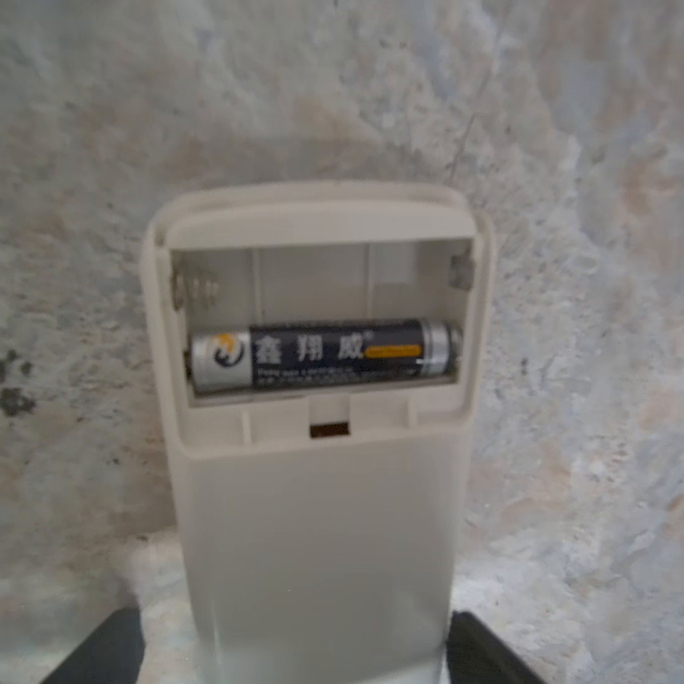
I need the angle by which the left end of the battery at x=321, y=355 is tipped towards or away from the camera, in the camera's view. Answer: towards the camera by 13°
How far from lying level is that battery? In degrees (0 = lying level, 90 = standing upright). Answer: 1°
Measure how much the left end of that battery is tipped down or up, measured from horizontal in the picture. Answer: down by 3°
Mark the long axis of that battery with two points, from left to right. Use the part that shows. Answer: x=188, y=362 and x=461, y=347
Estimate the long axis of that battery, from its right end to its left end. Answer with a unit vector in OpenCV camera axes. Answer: x=-0.97, y=0.04, z=-0.24
